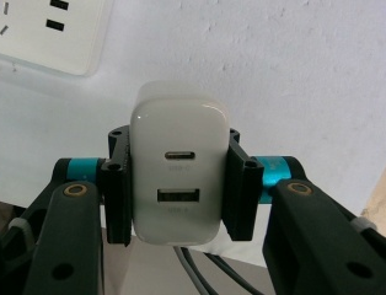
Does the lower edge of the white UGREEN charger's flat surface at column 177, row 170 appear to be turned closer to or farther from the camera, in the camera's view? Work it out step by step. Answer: Normal (right, down, forward): [0.18, 0.26, -0.95]
Result: farther from the camera
